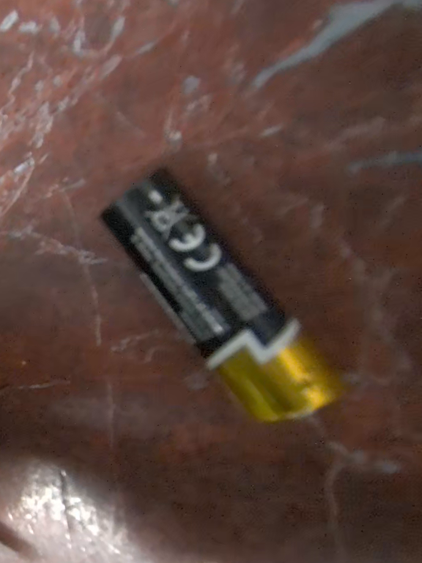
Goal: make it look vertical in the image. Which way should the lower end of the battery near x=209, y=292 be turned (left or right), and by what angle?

turn it 39° left

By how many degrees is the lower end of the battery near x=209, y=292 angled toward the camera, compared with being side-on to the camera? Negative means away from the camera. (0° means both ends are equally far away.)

-4

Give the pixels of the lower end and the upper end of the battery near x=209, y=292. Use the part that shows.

x=308, y=414 and x=126, y=190

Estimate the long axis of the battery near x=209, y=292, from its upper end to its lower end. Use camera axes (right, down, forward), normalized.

x=0.56, y=0.83, z=0.05

